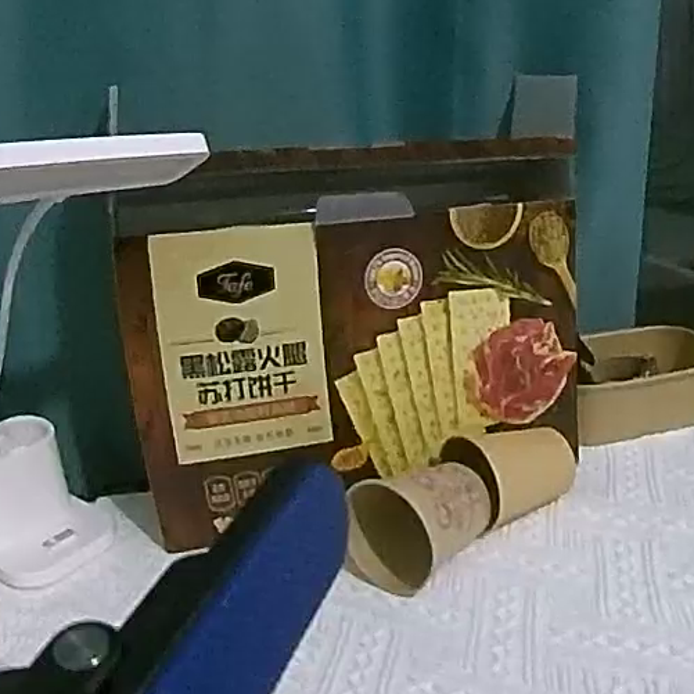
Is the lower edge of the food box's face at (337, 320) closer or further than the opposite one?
Further
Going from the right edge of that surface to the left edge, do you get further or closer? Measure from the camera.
Closer
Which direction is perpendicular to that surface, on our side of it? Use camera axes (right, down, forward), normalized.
(0.27, 0.28, -0.92)
